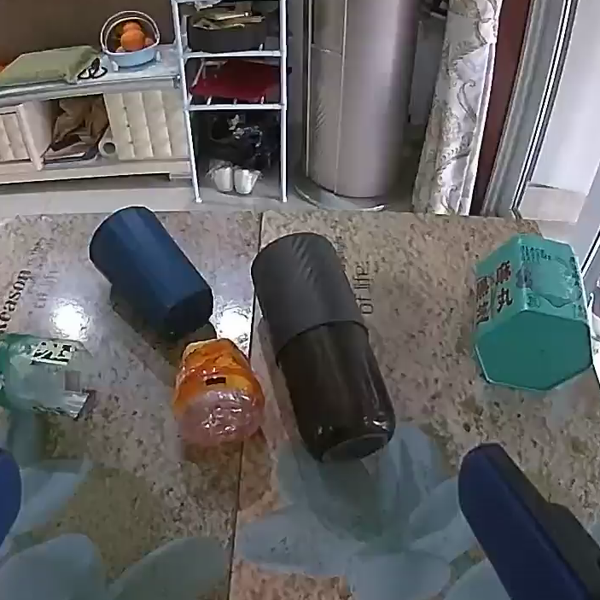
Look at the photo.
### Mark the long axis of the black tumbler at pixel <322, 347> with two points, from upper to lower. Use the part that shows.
<289, 235> and <352, 460>

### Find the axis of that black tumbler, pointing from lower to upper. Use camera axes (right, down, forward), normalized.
(-0.23, -0.82, 0.53)

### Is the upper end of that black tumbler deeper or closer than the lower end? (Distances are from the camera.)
Deeper.

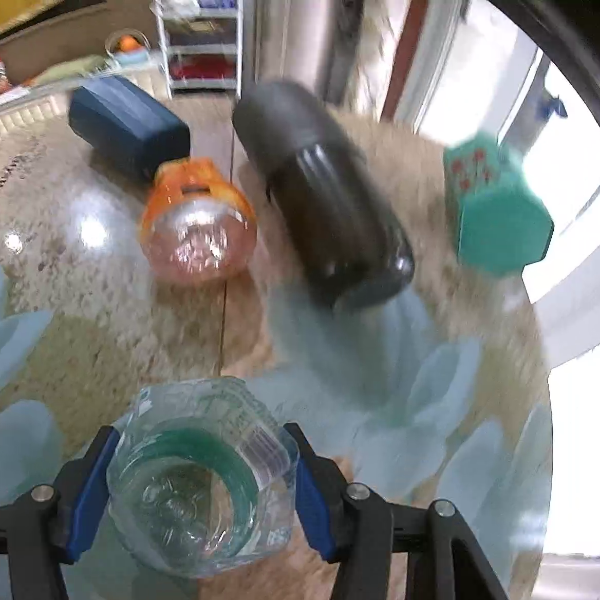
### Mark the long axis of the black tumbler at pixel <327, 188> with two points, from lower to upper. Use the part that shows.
<377, 304> and <260, 83>

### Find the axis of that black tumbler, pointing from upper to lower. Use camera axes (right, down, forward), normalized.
(0.29, 0.92, -0.26)

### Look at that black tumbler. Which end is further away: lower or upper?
The upper end.

